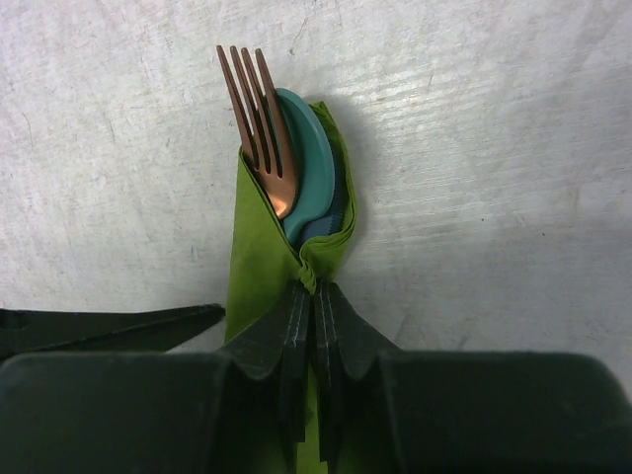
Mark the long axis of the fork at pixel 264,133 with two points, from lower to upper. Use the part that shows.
290,216 and 235,40

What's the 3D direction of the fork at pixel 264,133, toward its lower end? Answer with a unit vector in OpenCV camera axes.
(0.29, 0.95, 0.11)

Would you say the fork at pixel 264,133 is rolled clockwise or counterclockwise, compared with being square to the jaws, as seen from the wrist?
CCW

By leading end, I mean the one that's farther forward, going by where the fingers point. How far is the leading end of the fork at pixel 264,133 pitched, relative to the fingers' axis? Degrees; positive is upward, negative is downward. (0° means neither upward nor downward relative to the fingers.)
46

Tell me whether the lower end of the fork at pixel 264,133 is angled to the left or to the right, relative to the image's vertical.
right

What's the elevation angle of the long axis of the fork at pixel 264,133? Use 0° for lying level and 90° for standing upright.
1°

